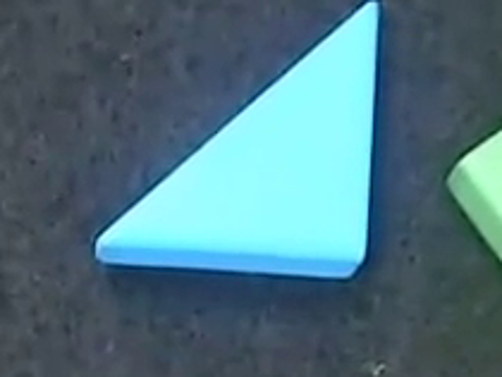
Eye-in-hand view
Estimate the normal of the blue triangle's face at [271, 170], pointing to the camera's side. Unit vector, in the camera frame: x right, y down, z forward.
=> x=0.08, y=-0.34, z=-0.94
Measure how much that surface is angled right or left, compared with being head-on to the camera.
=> 6° right
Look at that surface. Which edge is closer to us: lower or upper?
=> the lower edge
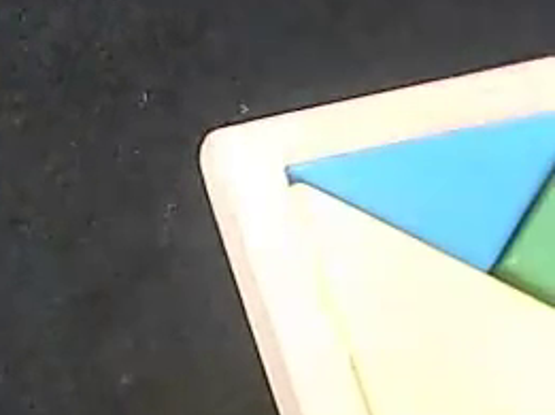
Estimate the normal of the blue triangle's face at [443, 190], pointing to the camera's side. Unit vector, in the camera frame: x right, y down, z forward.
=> x=0.25, y=-0.41, z=-0.88
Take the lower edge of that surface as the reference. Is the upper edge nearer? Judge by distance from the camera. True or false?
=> false
